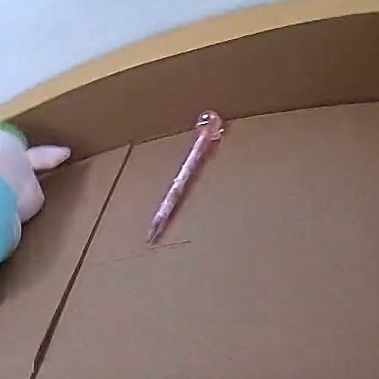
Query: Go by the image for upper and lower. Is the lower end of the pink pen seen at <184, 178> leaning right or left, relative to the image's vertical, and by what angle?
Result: 29 degrees left
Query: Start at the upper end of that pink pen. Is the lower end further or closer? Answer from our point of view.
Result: closer
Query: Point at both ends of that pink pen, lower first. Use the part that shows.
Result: <149, 243> and <220, 114>
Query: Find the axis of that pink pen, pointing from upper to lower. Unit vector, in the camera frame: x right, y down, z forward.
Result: [-0.34, 0.66, -0.67]
